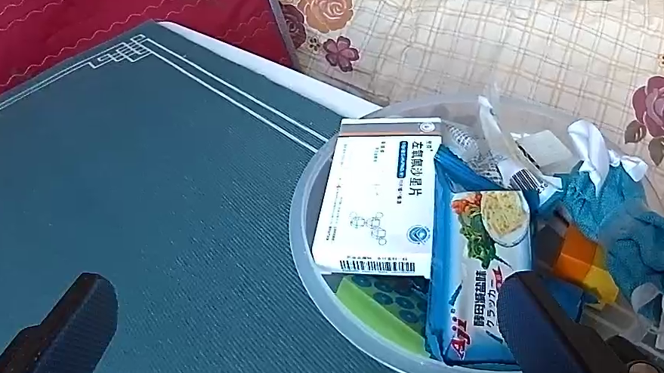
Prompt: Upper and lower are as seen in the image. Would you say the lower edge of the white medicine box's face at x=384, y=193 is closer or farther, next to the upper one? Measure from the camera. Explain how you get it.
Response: Normal (right, down, forward): [-0.16, -0.67, -0.72]
Result: Closer

